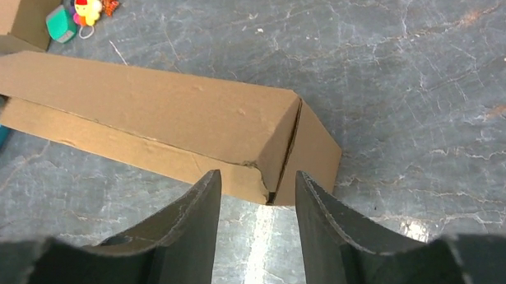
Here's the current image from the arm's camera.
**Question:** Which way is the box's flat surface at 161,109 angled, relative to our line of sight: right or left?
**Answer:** Left.

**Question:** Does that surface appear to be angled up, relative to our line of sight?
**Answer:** Yes.

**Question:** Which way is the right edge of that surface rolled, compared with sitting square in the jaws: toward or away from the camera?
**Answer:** Toward.

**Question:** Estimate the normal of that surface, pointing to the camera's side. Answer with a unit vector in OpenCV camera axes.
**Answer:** (-0.23, -0.62, -0.75)

